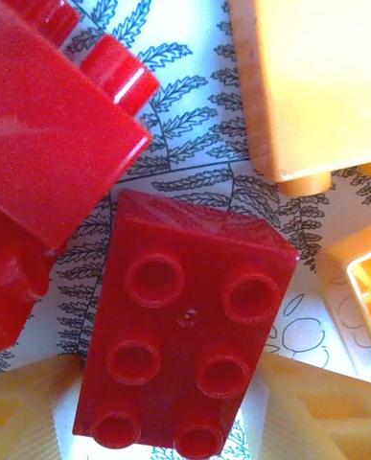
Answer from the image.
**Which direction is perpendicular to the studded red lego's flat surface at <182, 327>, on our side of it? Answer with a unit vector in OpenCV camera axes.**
[0.11, 0.39, -0.91]

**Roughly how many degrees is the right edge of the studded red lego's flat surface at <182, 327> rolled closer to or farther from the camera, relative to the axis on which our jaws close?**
2° farther

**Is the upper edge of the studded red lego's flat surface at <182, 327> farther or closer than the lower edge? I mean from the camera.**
closer

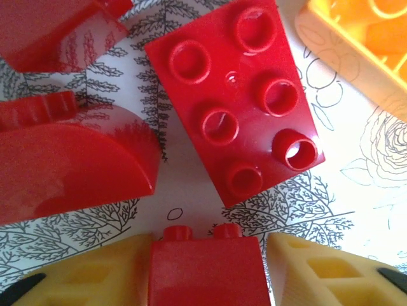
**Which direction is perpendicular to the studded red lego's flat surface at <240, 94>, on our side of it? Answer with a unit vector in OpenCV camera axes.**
[0.07, 0.29, -0.96]

